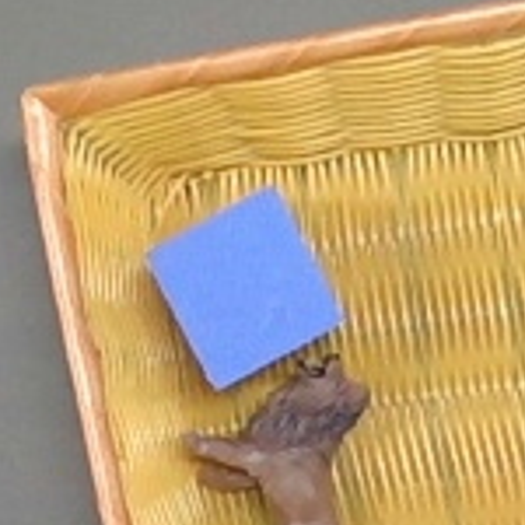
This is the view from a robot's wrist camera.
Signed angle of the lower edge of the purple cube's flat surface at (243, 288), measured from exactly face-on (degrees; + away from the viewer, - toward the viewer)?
-4

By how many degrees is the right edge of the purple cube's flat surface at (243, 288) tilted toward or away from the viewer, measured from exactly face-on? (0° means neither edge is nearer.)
4 degrees toward

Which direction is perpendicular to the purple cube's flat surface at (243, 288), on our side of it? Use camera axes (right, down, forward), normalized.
[-0.06, -0.09, -0.99]

